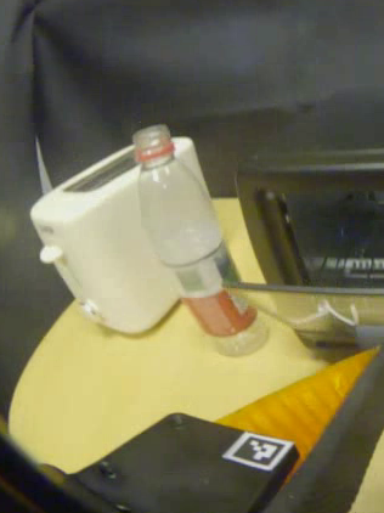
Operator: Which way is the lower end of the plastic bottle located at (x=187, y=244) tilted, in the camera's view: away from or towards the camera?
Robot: away
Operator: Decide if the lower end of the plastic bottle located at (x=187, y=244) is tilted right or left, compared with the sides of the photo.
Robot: right
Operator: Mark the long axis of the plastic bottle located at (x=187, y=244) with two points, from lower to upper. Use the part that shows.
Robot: (x=246, y=354) and (x=150, y=126)
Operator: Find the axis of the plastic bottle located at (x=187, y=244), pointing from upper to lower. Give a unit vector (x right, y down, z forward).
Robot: x=0.35, y=0.86, z=0.37
